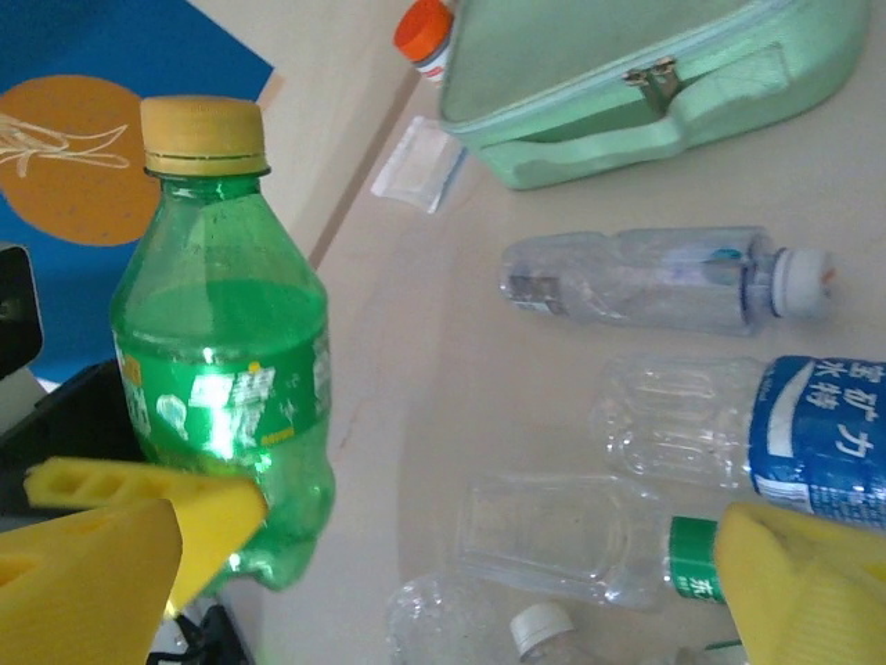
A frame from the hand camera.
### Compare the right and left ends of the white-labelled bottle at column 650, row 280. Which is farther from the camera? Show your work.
Ends: left column 500, row 275; right column 832, row 286
Axis, right to left (right, down, forward): [-0.74, -0.10, 0.67]
Result: left

